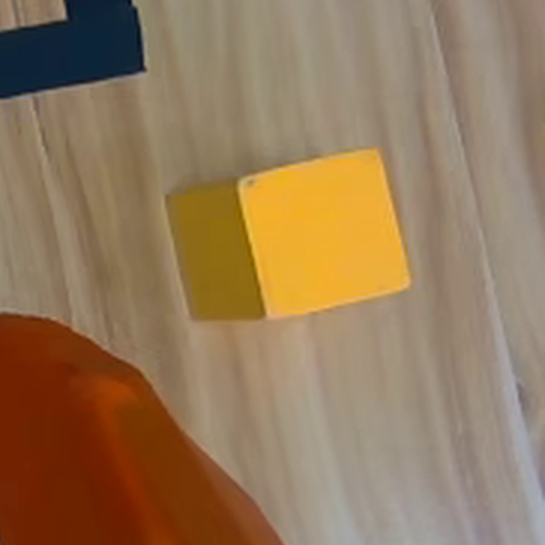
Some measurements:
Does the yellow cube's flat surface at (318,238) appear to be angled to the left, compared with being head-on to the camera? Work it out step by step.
Normal (right, down, forward): (0.46, 0.01, -0.89)
Result: no
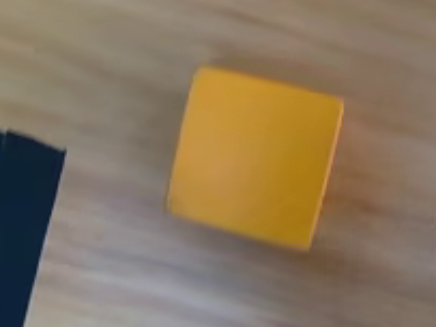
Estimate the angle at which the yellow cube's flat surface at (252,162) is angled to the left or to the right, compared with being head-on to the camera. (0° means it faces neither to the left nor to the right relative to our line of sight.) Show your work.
Normal (right, down, forward): (-0.09, 0.08, -0.99)
Result: 3° left
